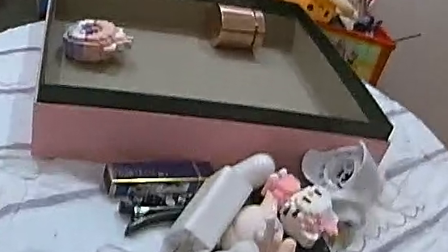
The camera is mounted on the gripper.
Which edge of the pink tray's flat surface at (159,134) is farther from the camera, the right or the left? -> The right edge.
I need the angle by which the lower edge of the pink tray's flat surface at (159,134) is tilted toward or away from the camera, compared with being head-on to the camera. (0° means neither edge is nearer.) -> Away from the camera by 35°.
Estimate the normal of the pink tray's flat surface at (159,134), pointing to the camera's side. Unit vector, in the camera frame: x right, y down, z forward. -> (0.22, 0.56, -0.80)
